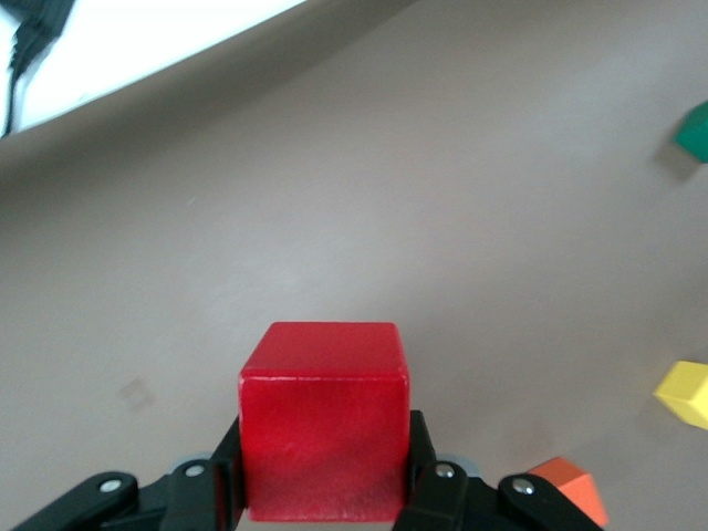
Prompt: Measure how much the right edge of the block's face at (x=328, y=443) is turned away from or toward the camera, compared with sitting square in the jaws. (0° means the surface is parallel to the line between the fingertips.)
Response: 1 degree toward the camera

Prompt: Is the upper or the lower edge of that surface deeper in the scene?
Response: the lower edge

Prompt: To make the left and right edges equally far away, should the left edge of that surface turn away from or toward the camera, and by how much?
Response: turn it 5 degrees toward the camera

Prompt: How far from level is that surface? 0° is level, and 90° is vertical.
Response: 14 degrees

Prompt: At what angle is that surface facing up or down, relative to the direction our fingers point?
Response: 2 degrees down

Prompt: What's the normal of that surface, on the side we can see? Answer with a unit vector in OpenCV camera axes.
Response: (-0.02, 0.11, -0.99)

